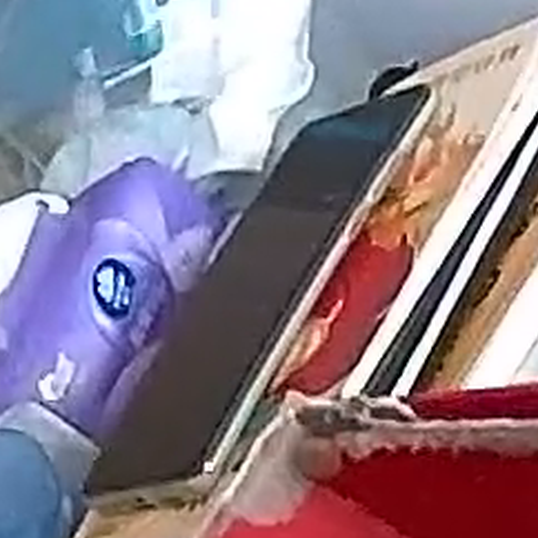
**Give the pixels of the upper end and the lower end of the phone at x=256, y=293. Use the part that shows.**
x=398, y=72 and x=127, y=522

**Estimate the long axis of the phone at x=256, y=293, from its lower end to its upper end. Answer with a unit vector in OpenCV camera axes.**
(0.46, -0.78, 0.42)

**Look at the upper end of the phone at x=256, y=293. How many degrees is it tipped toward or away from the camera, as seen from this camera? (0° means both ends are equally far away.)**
25° away from the camera

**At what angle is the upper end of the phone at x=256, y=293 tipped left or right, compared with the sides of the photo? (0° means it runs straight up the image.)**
31° right

